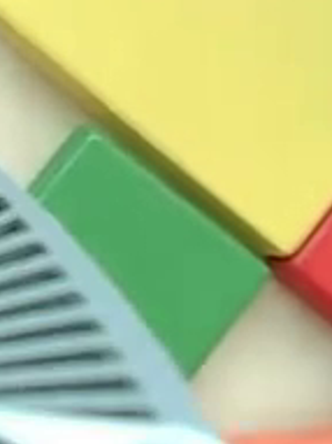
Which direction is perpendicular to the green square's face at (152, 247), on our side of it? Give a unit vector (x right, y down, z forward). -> x=0.38, y=-0.03, z=-0.92
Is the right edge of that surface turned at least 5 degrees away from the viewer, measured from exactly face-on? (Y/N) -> Y
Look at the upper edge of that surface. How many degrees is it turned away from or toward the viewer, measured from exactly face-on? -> 0 degrees
